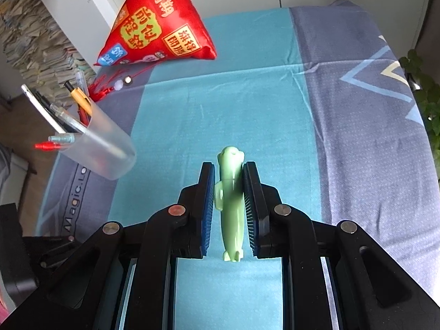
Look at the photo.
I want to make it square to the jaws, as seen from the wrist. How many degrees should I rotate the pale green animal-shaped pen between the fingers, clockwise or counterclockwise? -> turn it 2 deg clockwise
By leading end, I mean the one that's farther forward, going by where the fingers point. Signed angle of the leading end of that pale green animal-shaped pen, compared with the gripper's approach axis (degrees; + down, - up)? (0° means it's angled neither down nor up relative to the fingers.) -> -62
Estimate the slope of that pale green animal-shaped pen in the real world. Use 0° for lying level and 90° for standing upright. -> 22 deg
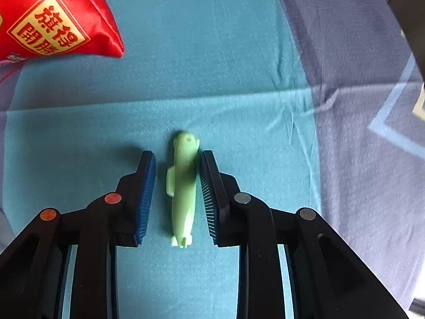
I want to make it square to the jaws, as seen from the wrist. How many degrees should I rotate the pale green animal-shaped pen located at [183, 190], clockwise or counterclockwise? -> turn it 3 deg counterclockwise
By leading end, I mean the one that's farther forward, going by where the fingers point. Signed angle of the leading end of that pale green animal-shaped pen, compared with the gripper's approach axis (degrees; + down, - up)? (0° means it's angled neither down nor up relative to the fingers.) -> -56
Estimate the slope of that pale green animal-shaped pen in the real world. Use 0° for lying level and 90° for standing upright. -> 1 deg
